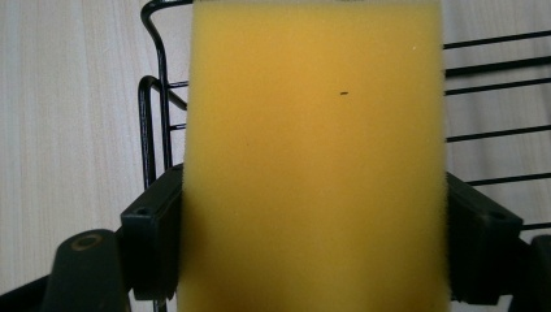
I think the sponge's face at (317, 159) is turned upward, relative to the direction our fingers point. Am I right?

Yes

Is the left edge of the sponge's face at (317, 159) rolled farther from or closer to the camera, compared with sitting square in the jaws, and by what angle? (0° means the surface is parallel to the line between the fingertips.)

0°

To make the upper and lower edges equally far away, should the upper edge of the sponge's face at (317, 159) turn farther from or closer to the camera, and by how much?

Turn it 1° farther from the camera

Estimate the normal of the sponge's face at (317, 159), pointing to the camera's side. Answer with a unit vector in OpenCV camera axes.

(0.02, 0.00, -1.00)

